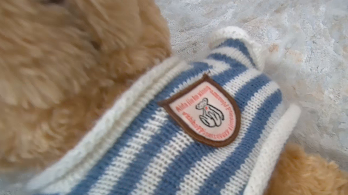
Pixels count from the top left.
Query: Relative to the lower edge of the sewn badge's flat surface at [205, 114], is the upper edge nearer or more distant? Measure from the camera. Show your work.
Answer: Normal (right, down, forward): x=0.10, y=-0.60, z=-0.79
Result: More distant.
